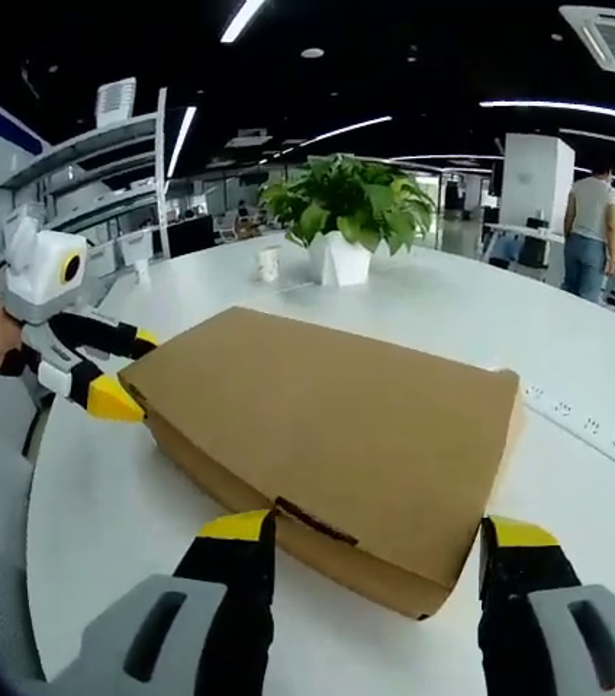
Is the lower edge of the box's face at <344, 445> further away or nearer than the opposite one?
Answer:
Nearer
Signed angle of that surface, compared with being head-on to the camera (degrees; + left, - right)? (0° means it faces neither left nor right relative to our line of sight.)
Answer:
7
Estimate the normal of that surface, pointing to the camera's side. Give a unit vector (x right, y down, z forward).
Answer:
[-0.13, -0.87, -0.48]
